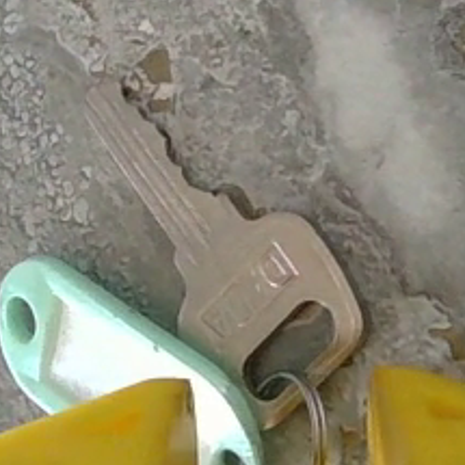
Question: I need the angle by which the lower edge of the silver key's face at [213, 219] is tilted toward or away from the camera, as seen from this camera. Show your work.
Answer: Normal (right, down, forward): (-0.57, 0.00, -0.82)
Result: toward by 1 deg

